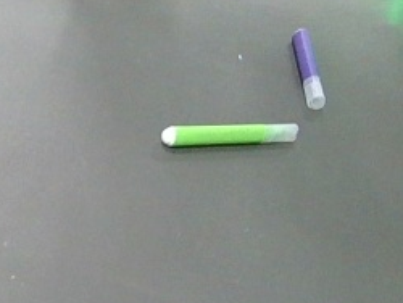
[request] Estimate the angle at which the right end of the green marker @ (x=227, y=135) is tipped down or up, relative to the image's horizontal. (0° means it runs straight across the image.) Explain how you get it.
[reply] Ends: right (x=296, y=133); left (x=162, y=136)
Result: up by 1°
